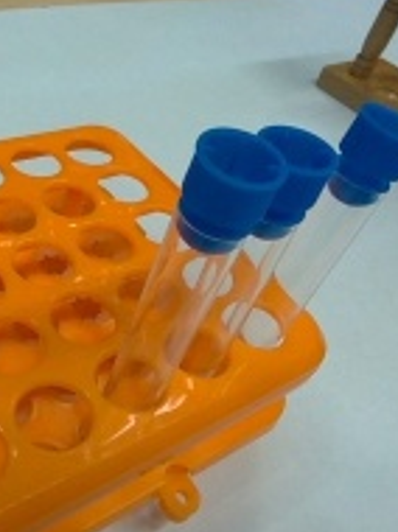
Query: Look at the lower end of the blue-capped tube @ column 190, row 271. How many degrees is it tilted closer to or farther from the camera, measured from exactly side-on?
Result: 44 degrees farther from the camera
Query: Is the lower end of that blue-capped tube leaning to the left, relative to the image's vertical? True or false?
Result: true
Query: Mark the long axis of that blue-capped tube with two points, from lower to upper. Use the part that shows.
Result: column 124, row 407 and column 255, row 135
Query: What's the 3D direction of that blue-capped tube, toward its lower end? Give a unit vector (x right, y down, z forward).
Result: (-0.33, 0.68, 0.65)
